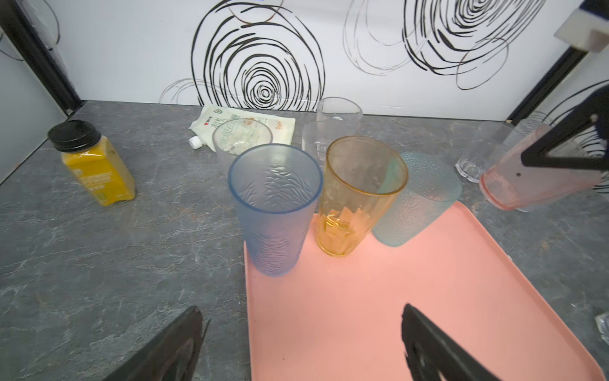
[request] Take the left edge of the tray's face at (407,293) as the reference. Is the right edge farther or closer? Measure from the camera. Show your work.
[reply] Normal (right, down, forward): (0.12, -0.66, -0.74)
Result: farther
